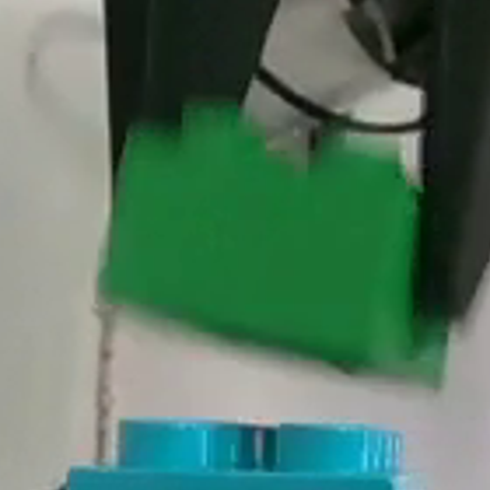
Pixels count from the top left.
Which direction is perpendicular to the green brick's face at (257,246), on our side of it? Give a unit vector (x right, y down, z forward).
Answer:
[-0.26, -0.17, -0.95]
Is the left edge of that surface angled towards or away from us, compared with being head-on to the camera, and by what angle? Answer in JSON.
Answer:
{"direction": "away", "degrees": 15}
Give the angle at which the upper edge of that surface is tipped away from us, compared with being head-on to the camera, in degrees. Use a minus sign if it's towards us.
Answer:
10
